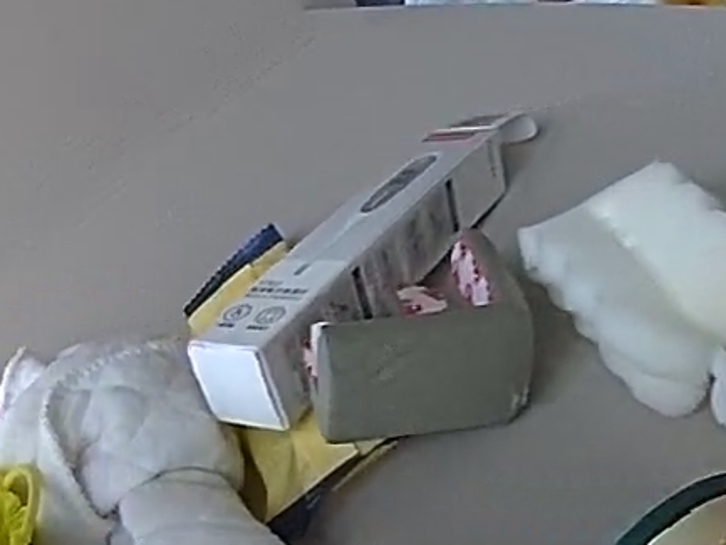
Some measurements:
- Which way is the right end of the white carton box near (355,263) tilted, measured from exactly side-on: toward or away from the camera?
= away
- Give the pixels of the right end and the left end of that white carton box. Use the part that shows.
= (513,130) and (204,403)
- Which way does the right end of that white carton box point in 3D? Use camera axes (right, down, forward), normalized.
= x=0.55, y=-0.48, z=0.68
